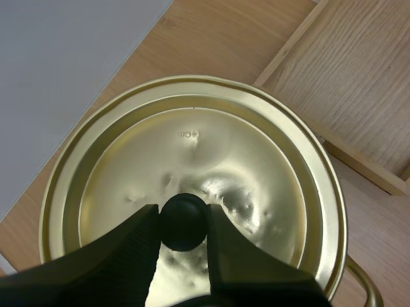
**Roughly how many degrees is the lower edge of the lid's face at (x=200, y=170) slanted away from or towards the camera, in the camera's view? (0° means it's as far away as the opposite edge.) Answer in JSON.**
{"direction": "towards", "degrees": 2}

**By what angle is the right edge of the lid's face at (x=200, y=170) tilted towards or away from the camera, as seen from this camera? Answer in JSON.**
{"direction": "towards", "degrees": 7}

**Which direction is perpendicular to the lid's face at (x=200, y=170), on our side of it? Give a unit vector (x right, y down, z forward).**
x=-0.11, y=-0.10, z=-0.99

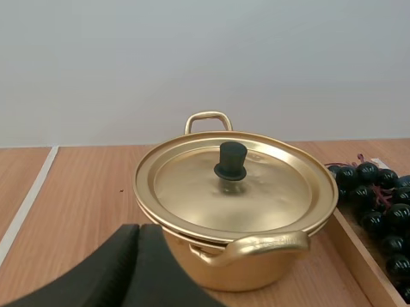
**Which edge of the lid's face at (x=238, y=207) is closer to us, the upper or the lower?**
lower

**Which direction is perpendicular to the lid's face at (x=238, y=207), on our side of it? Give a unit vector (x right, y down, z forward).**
x=0.05, y=-0.88, z=-0.48

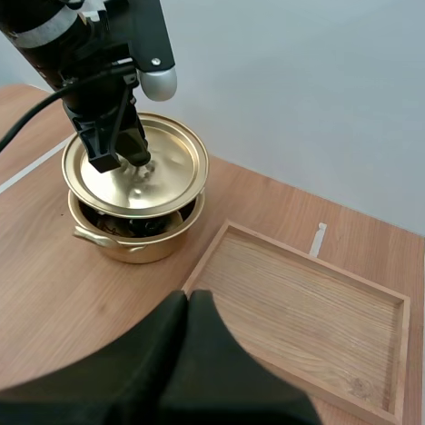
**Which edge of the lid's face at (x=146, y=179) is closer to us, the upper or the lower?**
lower

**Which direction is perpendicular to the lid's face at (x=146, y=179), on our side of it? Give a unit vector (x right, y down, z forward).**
x=0.17, y=-0.58, z=-0.80

